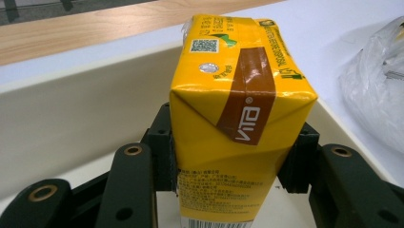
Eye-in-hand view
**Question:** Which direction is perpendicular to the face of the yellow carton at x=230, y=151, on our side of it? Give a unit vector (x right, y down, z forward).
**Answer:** [-0.04, 0.59, -0.81]

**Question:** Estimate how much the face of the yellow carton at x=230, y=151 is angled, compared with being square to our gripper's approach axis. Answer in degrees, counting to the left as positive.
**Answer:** 3

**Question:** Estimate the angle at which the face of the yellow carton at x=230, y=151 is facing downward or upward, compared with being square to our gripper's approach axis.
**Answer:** down by 18 degrees

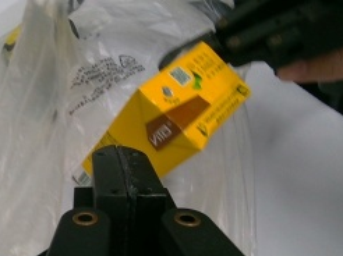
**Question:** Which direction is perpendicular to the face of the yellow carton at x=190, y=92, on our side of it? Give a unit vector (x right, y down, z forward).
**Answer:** [0.48, -0.51, -0.71]

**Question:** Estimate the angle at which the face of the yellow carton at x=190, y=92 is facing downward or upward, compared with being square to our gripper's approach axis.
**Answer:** up by 43 degrees

